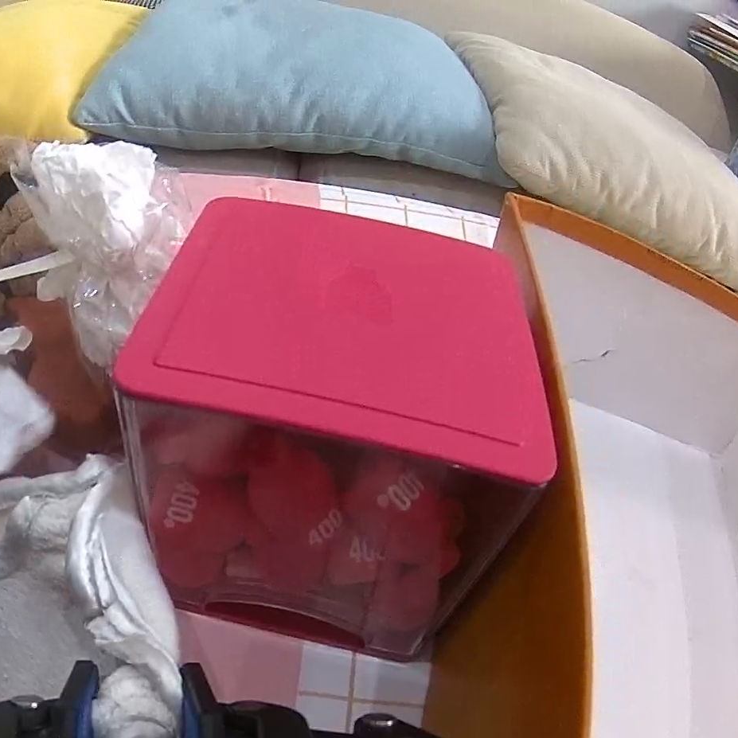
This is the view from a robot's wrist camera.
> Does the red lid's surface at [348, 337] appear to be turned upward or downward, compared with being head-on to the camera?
Upward.
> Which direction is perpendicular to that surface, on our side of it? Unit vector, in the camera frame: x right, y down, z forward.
[0.20, -0.73, -0.66]
